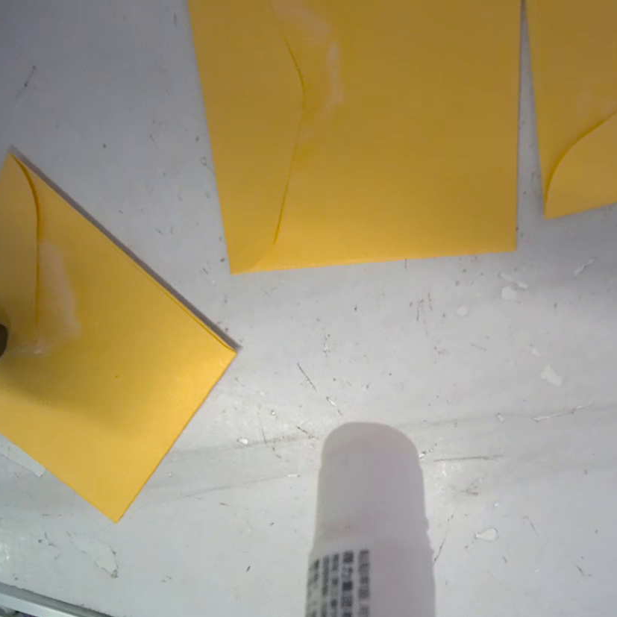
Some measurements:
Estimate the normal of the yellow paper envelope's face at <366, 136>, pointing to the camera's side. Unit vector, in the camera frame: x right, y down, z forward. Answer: (-0.21, 0.16, -0.96)
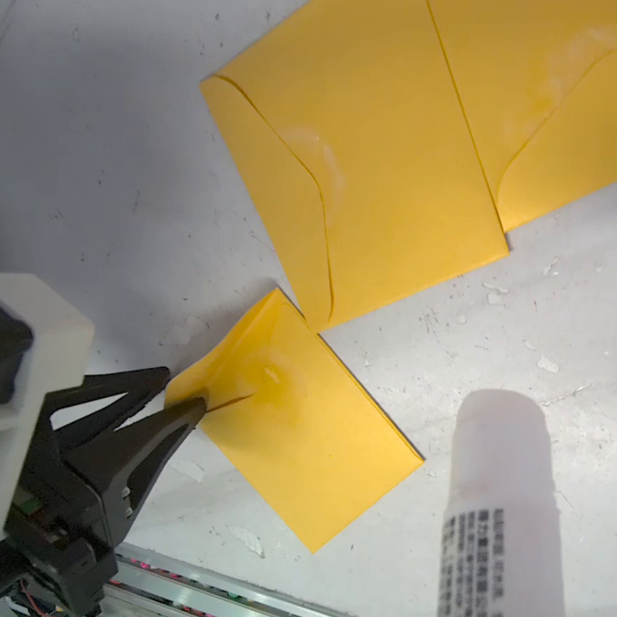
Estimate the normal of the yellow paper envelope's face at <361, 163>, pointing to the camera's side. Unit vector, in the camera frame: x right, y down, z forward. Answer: (-0.59, 0.23, -0.78)
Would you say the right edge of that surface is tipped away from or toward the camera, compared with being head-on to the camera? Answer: Toward the camera.
